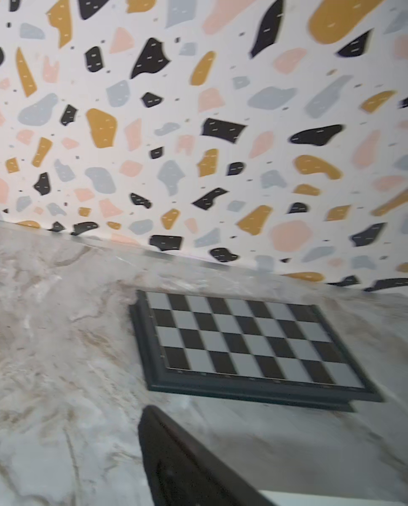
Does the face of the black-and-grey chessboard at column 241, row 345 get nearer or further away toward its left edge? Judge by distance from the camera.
Nearer.
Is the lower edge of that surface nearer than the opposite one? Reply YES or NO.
YES
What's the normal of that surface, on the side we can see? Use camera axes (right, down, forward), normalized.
[0.44, -0.68, -0.58]
